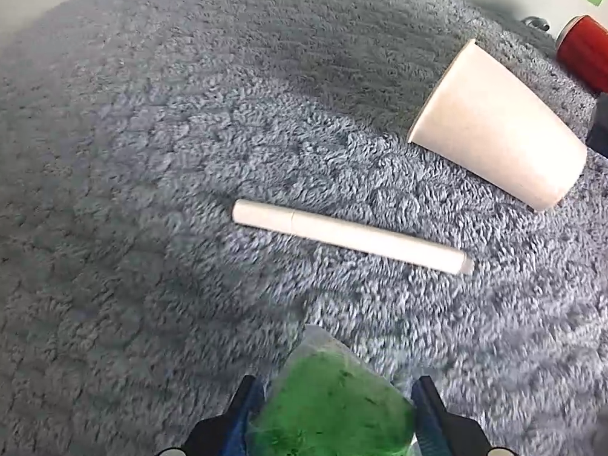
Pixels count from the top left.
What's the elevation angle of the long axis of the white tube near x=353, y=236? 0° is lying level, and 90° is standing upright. 0°
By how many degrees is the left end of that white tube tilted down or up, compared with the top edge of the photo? up by 14°
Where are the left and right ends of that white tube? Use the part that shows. x=232, y=210 and x=473, y=268
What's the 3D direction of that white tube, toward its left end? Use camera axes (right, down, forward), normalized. [-0.97, -0.22, 0.13]
